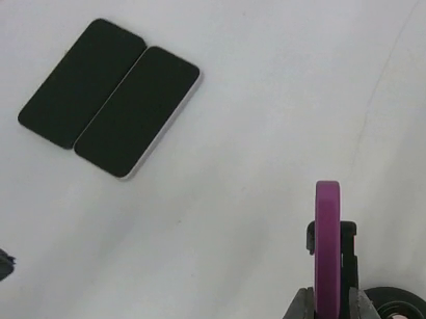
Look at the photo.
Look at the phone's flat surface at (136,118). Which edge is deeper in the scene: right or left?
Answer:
left
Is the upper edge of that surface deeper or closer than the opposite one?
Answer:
deeper
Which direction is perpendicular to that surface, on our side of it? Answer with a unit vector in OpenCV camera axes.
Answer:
(-0.25, -0.41, -0.88)
